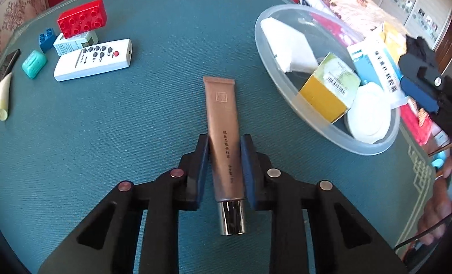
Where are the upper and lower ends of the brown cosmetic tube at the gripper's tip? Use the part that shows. (218, 75) and (232, 235)
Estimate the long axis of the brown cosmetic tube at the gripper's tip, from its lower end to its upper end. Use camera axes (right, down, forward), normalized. x=-0.09, y=-0.94, z=0.33
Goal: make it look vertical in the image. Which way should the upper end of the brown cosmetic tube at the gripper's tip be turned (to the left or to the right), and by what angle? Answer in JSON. {"turn": "right", "degrees": 5}
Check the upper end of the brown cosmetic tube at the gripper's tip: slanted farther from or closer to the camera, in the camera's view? Farther
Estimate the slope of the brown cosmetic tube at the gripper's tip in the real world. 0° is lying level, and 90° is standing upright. 2°
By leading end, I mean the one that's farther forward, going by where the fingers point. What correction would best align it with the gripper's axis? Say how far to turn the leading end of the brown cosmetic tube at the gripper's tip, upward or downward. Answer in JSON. {"turn": "down", "degrees": 42}
